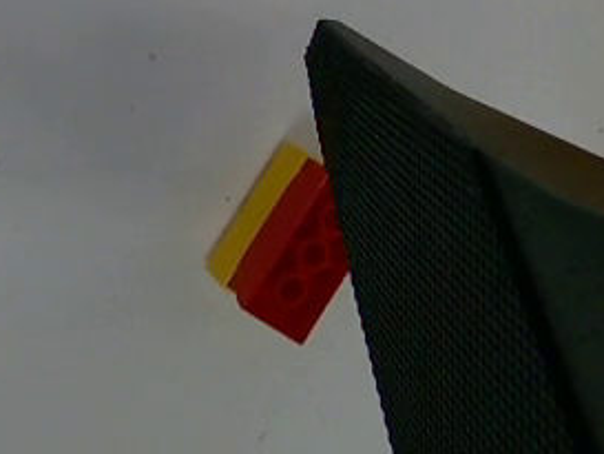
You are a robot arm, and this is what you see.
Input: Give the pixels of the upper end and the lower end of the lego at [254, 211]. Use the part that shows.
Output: [296, 145] and [211, 278]
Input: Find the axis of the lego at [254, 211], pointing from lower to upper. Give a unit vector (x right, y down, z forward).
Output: (0.56, -0.82, -0.10)
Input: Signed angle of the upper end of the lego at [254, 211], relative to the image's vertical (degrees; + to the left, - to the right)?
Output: -33
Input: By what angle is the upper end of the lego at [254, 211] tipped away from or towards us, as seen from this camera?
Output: Towards by 6 deg.
